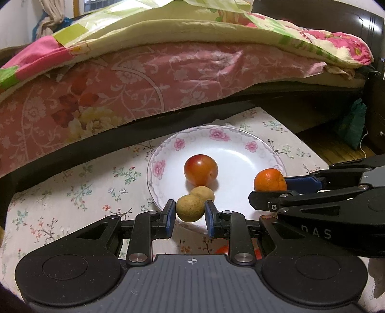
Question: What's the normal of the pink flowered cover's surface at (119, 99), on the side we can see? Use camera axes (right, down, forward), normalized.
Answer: (0.41, 0.33, -0.85)

